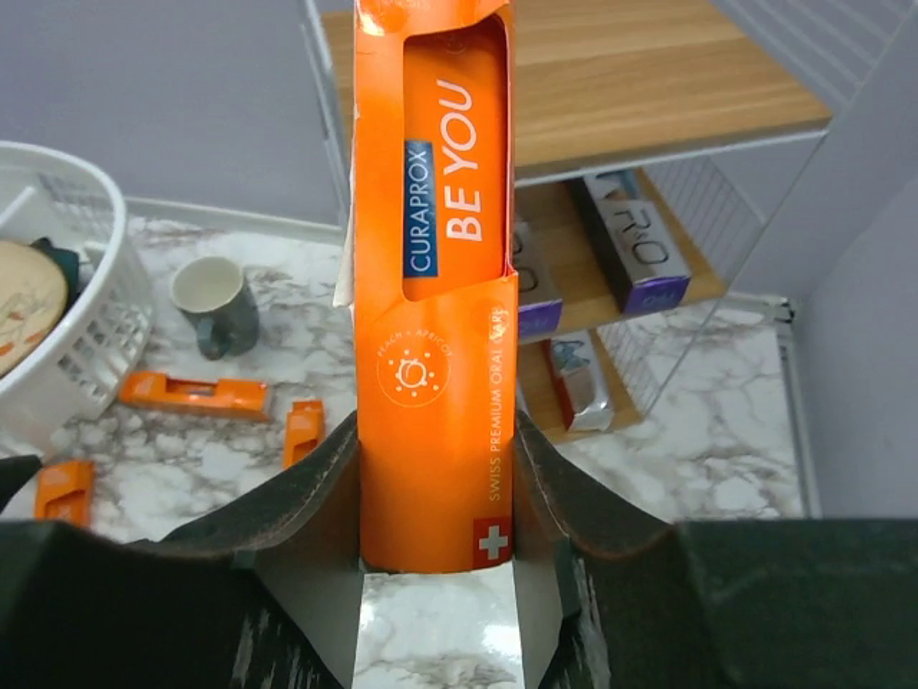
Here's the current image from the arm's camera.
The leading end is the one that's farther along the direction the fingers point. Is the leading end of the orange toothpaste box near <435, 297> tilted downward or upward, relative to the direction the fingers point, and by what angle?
37 degrees up
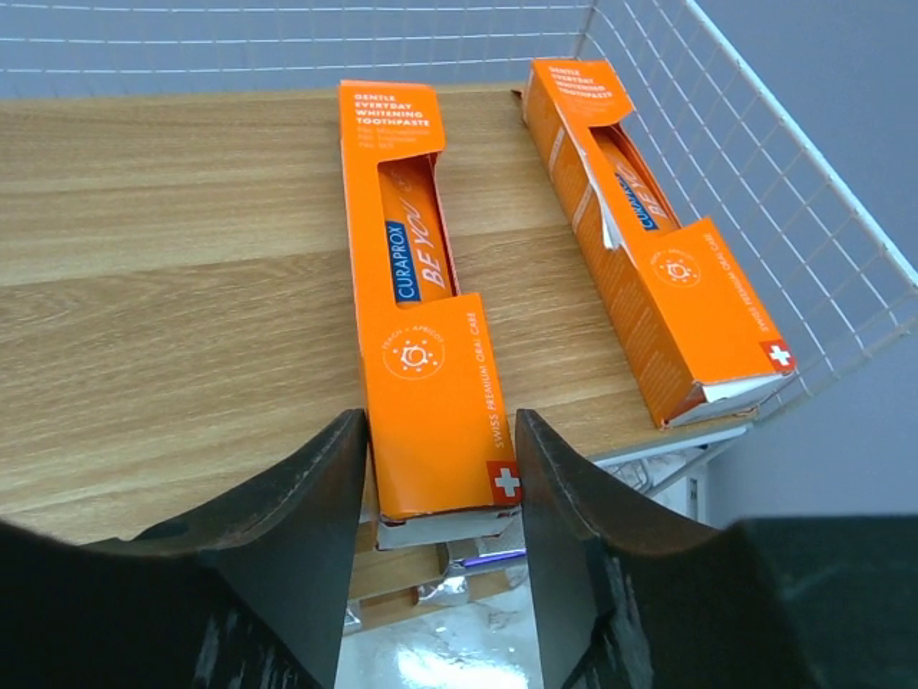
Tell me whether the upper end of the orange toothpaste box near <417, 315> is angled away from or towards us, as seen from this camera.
Away
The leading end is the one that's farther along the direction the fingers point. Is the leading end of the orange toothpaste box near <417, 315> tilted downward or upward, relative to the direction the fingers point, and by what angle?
9 degrees up
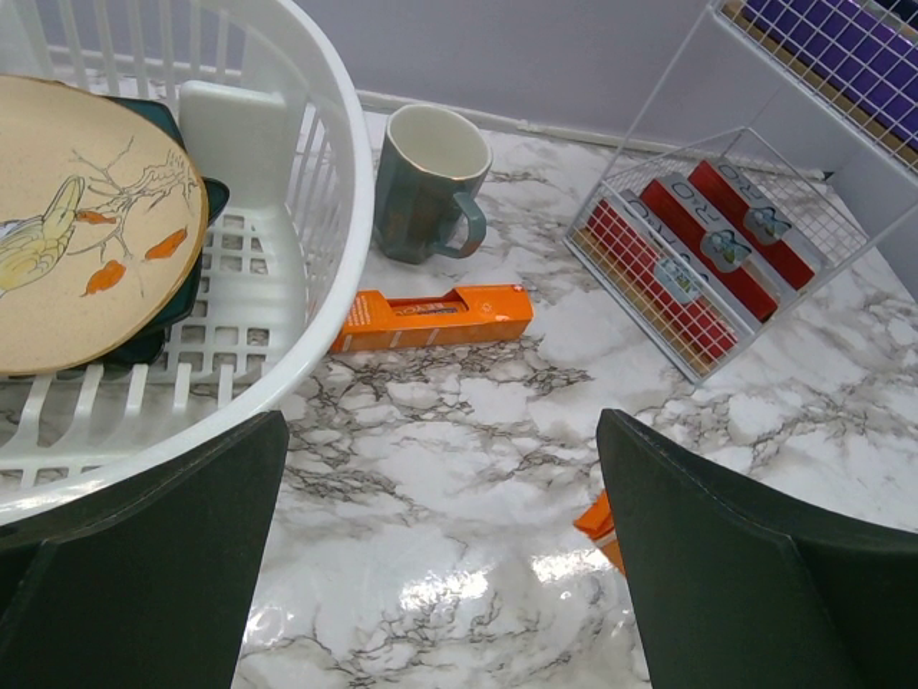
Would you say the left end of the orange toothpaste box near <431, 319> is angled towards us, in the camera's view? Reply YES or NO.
YES
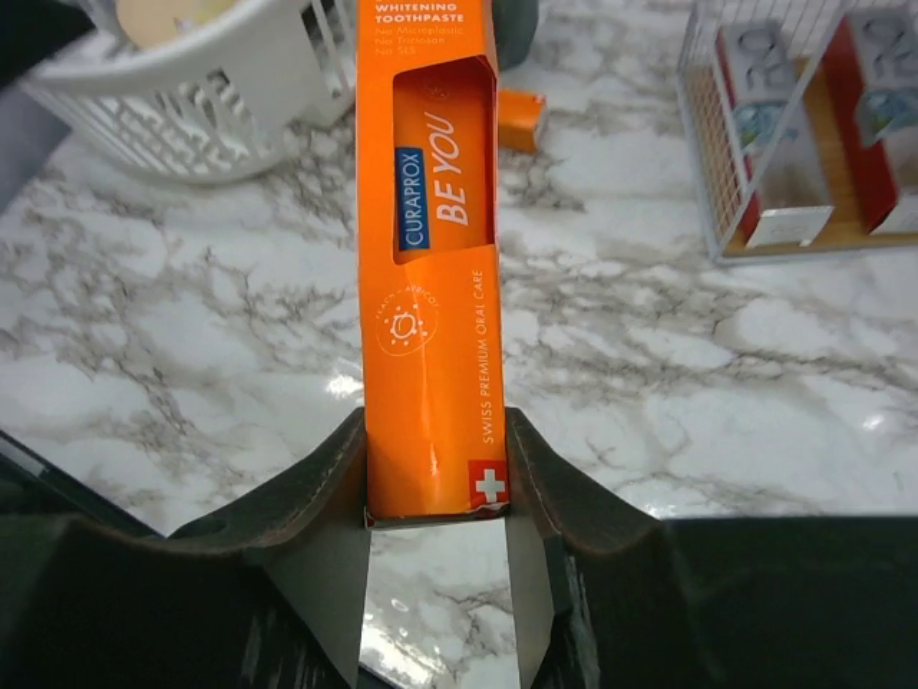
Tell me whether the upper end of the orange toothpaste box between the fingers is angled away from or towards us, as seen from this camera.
Away
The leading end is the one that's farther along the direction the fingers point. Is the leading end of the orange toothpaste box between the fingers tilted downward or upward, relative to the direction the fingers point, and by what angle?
23 degrees up
